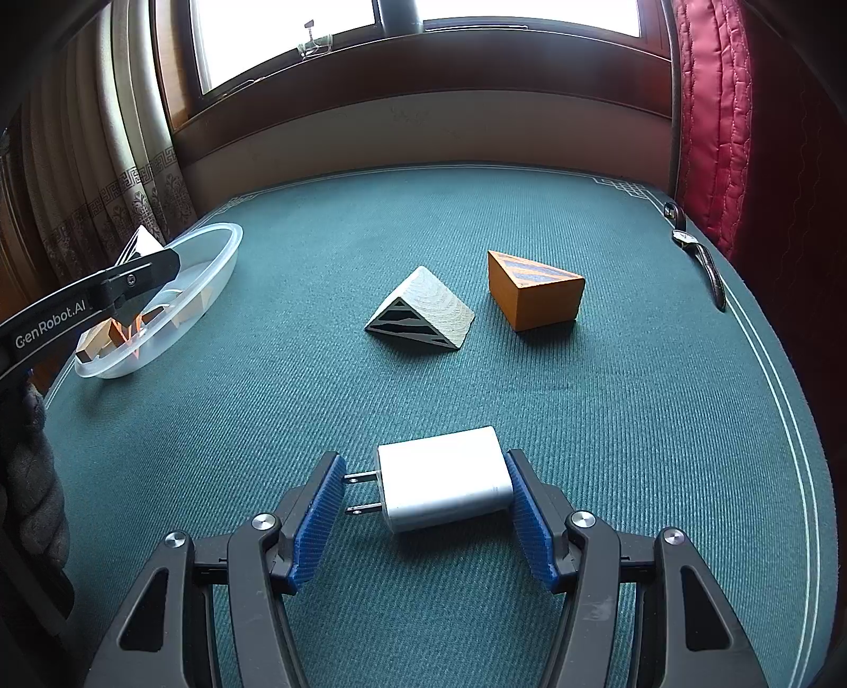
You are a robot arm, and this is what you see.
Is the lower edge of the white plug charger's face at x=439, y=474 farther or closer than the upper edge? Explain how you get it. Normal (right, down, forward): x=-0.02, y=-0.71, z=-0.70
Result: Closer
